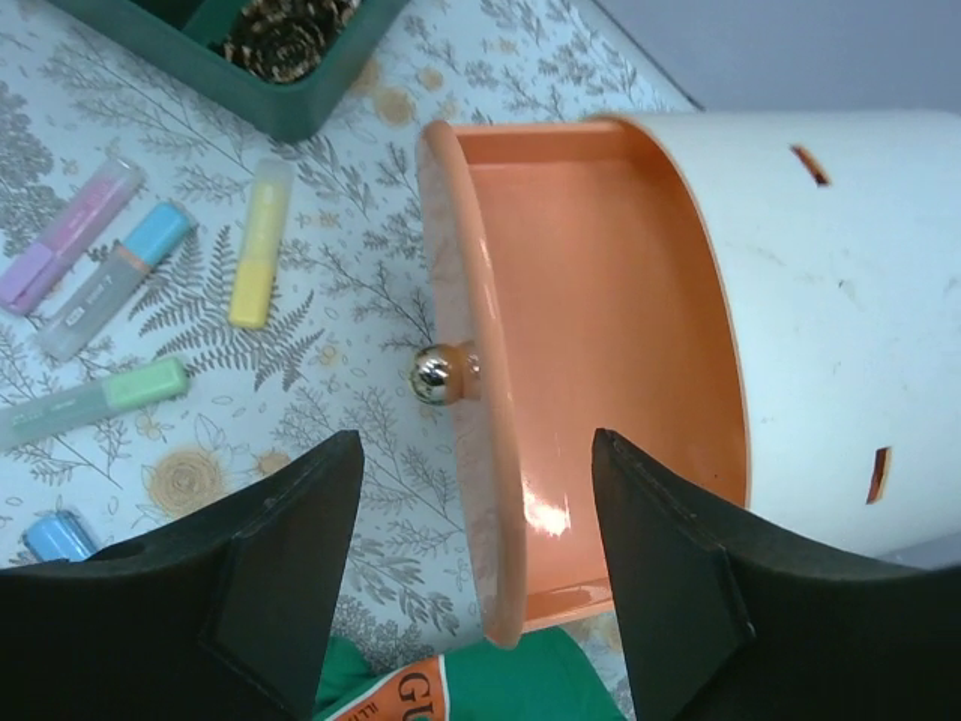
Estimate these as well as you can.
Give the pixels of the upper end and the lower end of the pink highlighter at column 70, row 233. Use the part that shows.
column 132, row 163 and column 5, row 308

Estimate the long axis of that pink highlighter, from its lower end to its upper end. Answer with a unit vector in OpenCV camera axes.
(0.48, -0.83, 0.29)

